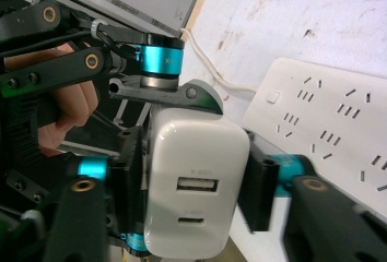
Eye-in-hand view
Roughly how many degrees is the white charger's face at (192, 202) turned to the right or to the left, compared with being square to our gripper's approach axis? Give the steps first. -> Normal (right, down, forward): [0.13, 0.34, -0.93]
Fingers: [-0.14, -0.31, 0.94]
Result: 1° to the left.
